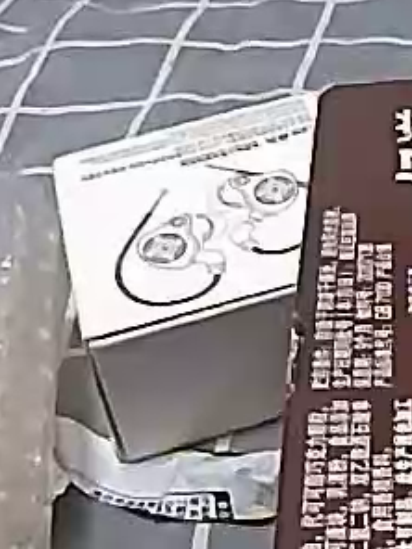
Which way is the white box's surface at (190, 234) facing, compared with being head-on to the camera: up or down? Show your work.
Normal (right, down, forward): (-0.15, -0.73, -0.66)
Result: up
